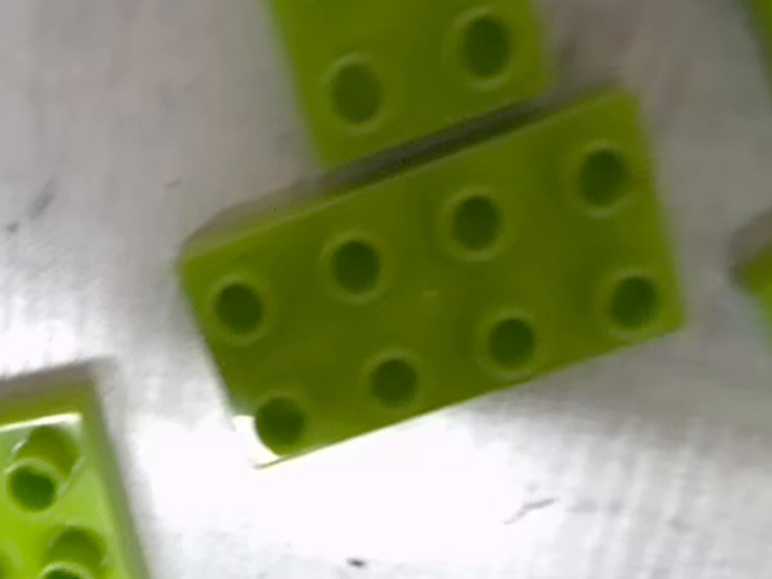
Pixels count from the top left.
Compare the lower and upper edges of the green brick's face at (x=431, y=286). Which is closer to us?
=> Upper
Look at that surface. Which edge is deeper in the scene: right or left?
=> Right
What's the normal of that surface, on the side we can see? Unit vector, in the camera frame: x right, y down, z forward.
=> x=0.12, y=0.28, z=-0.95
